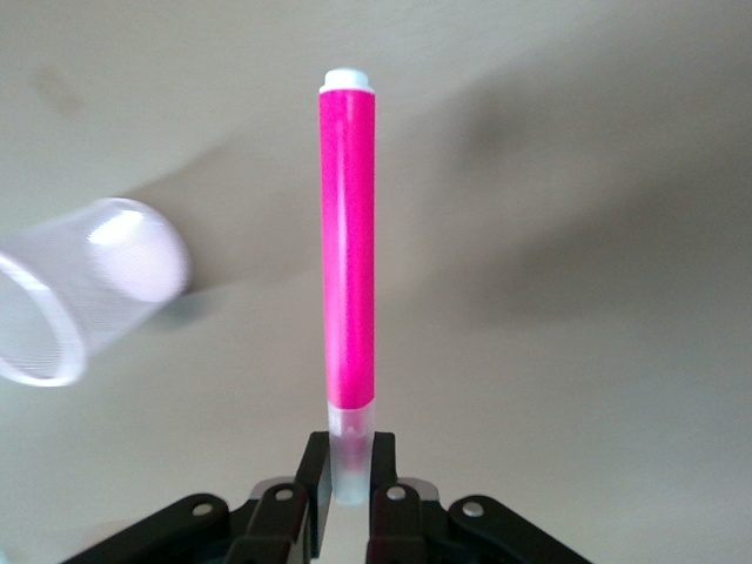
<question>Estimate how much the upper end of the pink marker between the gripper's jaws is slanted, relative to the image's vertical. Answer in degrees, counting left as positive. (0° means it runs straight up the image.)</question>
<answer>1</answer>
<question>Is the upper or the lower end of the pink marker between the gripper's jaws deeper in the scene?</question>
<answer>the lower end</answer>
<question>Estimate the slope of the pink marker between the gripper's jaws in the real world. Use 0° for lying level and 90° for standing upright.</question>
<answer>9 degrees</answer>
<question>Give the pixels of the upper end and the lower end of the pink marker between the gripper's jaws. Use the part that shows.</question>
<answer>345,68 and 351,504</answer>
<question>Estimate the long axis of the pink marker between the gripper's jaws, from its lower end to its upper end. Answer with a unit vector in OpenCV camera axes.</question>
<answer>[0.01, -0.95, -0.32]</answer>
